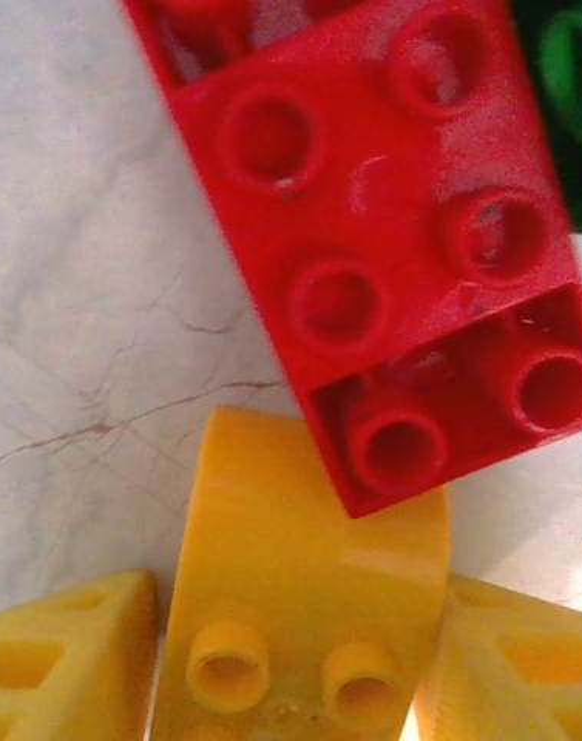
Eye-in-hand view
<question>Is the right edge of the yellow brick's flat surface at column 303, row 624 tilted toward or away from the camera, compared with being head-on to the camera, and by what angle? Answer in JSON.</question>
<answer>{"direction": "away", "degrees": 1}</answer>
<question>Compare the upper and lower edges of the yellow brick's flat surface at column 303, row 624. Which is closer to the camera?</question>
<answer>the upper edge</answer>
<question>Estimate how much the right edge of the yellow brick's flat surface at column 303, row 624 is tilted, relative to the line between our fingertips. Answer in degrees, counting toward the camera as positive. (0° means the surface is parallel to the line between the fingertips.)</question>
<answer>1</answer>
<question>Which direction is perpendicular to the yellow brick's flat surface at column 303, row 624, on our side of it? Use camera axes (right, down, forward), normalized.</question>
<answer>(0.01, 0.23, -0.97)</answer>
